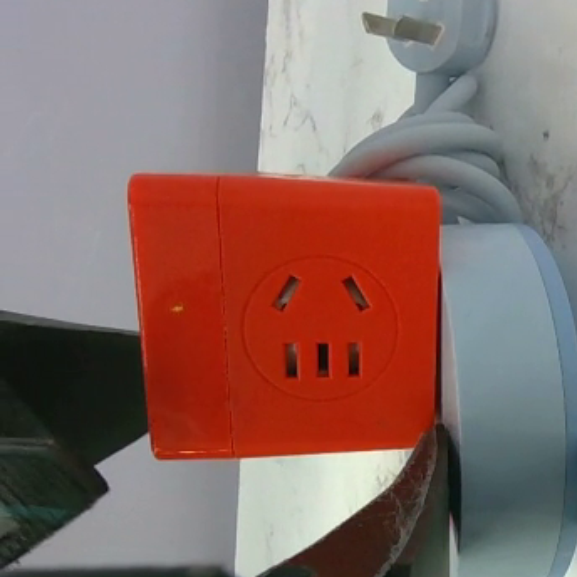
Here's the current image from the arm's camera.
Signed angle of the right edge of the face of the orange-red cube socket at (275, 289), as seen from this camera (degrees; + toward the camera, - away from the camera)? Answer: 3
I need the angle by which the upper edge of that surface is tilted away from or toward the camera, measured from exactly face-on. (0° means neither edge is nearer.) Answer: toward by 9 degrees
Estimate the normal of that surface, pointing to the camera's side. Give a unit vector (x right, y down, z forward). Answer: (-0.04, 0.16, -0.99)
